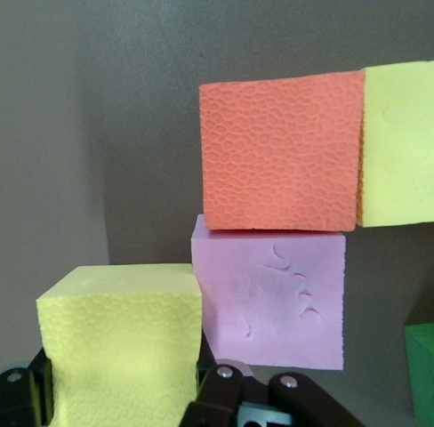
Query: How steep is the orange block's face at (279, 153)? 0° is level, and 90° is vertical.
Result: 1 degree
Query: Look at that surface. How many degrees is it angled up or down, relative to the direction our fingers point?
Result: 3 degrees down
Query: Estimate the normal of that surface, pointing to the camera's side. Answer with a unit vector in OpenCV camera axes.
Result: (-0.02, 0.17, -0.99)
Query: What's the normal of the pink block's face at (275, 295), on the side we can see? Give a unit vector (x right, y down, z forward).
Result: (-0.01, 0.18, -0.98)
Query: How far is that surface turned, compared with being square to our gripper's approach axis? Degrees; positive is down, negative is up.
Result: 4
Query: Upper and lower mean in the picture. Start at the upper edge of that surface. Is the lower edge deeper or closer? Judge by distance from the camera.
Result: Deeper
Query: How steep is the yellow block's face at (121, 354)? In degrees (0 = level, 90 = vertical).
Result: 11 degrees
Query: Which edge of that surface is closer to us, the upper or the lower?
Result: Upper
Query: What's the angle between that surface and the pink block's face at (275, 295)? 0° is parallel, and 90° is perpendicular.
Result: 11 degrees
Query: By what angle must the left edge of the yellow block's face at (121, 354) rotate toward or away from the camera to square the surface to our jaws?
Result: Turn it 2 degrees toward the camera
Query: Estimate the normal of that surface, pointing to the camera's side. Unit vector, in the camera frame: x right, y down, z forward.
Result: (0.16, 0.09, -0.98)
